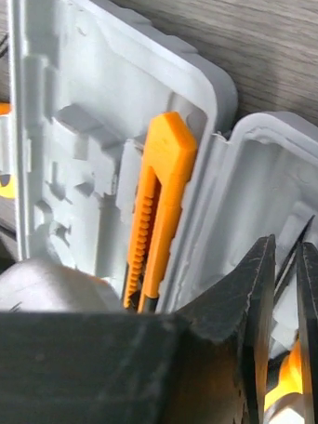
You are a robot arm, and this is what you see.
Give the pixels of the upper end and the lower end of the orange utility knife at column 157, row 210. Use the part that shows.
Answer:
column 178, row 113 and column 136, row 311
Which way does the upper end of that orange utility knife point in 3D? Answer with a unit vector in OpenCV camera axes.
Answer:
(0.15, -0.74, -0.66)
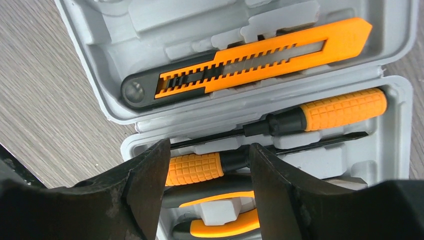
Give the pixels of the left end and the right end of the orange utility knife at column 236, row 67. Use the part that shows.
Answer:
column 121, row 97 and column 372, row 33
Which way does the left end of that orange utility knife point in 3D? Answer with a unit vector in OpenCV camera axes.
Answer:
(-0.97, 0.22, 0.13)
